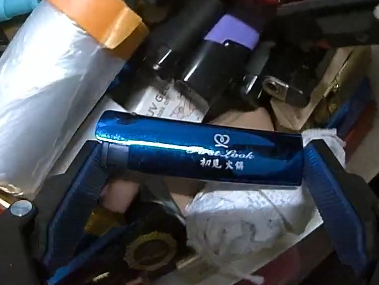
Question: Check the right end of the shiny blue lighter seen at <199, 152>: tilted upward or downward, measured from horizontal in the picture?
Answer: Downward

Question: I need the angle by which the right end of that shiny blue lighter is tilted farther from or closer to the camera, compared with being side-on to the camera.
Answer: 2° farther from the camera

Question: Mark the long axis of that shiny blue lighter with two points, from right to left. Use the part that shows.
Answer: <305, 166> and <94, 131>

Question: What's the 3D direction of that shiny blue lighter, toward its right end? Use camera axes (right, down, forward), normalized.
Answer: [0.98, 0.17, 0.00]

